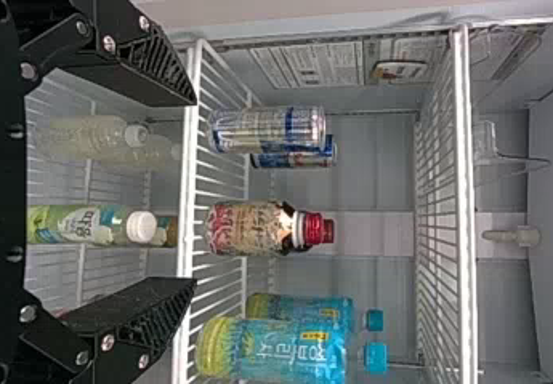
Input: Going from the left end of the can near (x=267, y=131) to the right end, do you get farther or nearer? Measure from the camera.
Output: nearer
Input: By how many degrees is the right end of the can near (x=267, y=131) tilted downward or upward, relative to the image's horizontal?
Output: up by 2°
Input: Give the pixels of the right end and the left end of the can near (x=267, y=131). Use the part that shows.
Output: (x=324, y=129) and (x=207, y=132)
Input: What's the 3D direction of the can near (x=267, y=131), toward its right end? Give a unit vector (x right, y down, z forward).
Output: [0.97, 0.00, -0.25]
